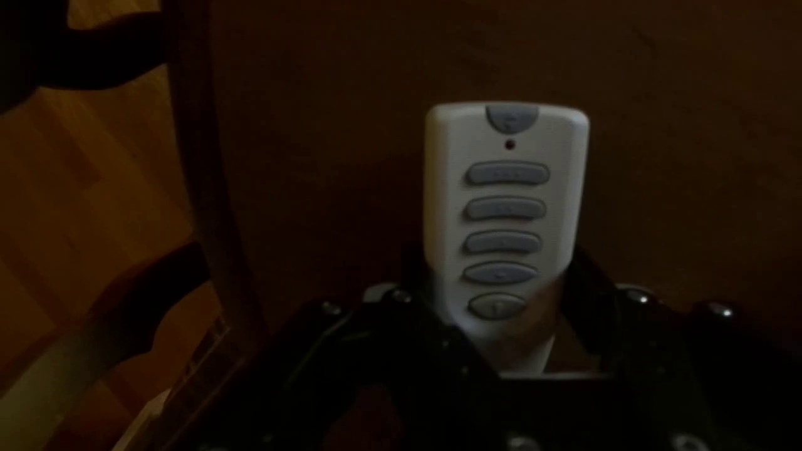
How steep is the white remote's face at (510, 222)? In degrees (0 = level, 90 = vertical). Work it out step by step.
Normal (right, down, forward): [-0.02, 0.30, -0.95]
Up: [0.02, 0.33, -0.94]
Result: 3 degrees
